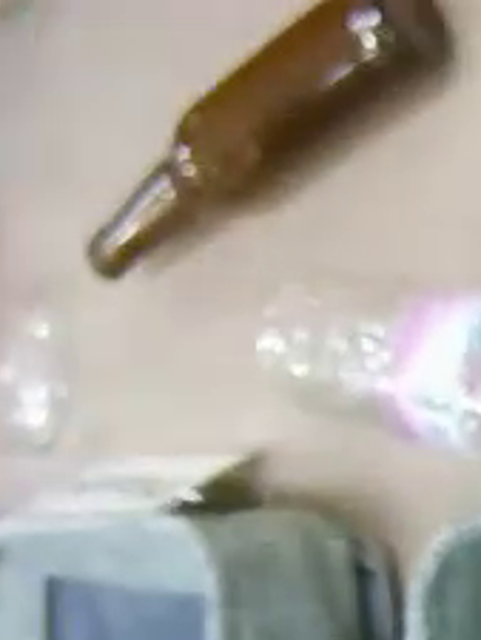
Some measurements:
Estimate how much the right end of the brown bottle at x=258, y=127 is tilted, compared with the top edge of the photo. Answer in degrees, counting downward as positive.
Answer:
-36
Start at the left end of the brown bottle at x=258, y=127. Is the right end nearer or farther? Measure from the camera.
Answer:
Nearer.
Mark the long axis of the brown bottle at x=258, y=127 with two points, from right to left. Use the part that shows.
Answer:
x=440, y=11 and x=90, y=262
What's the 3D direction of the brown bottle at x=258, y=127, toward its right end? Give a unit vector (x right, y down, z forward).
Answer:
[0.65, -0.39, -0.65]
